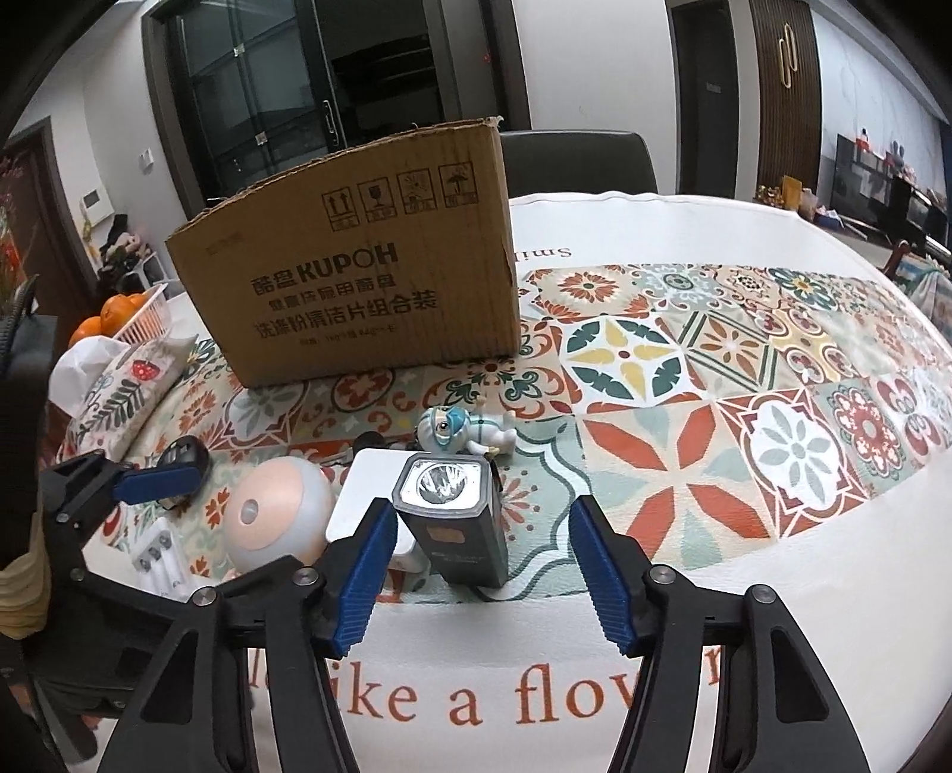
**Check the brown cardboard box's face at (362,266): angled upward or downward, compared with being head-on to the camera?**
Down

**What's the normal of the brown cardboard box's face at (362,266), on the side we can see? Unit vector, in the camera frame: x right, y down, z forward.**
x=-0.02, y=0.71, z=-0.70

